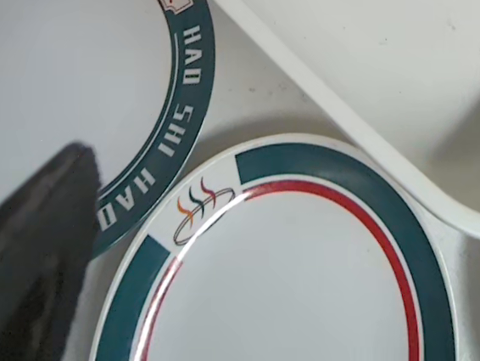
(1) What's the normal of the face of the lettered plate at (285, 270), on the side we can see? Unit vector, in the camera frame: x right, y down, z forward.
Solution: (0.01, 0.02, -1.00)
